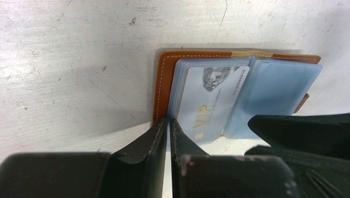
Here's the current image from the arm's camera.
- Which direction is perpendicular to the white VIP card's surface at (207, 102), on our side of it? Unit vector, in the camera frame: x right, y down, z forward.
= [0.32, 0.57, -0.76]
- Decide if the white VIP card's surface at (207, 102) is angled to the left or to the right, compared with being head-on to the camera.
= Right
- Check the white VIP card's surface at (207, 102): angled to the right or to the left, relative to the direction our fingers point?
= Right
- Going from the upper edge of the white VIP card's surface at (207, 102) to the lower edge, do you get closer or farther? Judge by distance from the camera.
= Farther
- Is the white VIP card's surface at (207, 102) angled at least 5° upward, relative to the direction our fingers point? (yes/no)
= Yes
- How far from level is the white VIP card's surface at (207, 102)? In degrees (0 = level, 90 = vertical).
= 5°
